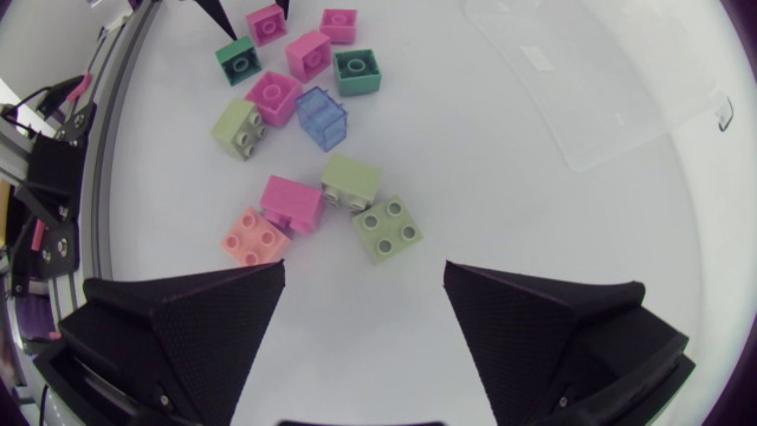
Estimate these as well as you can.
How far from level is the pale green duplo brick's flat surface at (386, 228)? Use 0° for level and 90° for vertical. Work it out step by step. Normal (right, down, forward): x=0.11, y=-0.24, z=-0.96
Up: x=0.11, y=-0.24, z=-0.97
Result: 1 degree
